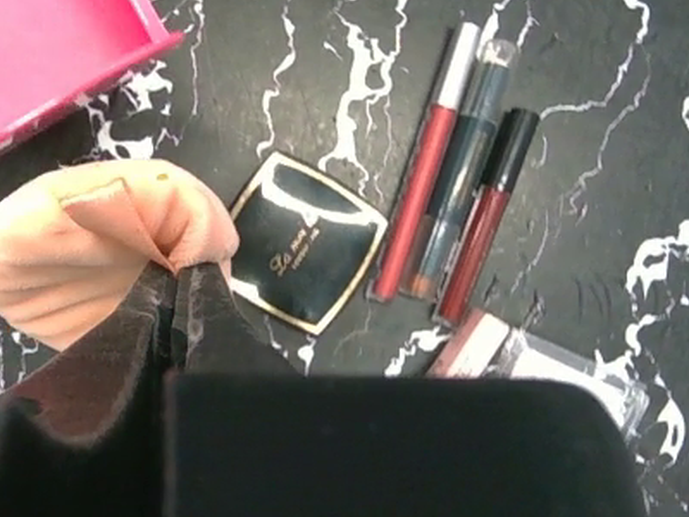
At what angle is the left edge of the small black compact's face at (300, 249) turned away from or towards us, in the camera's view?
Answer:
Towards us by 4°
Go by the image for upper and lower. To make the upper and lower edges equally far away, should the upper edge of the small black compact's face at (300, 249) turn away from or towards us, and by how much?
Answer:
Turn it away from us by 3°
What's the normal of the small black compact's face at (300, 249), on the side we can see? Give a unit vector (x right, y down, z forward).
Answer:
[0.12, 0.06, -0.99]
